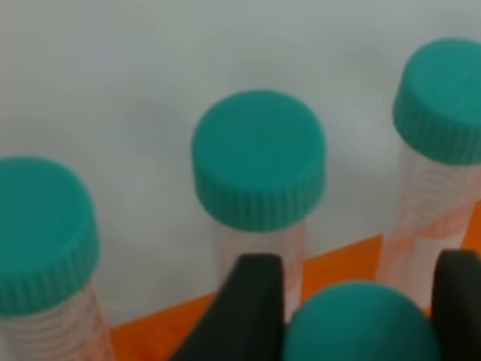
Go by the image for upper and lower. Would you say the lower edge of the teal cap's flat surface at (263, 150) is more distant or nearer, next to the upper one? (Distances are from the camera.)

nearer

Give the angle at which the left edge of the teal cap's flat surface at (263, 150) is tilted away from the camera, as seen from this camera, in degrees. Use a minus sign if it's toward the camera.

2

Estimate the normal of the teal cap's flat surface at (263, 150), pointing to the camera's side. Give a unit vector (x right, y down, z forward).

x=-0.05, y=-0.58, z=-0.81

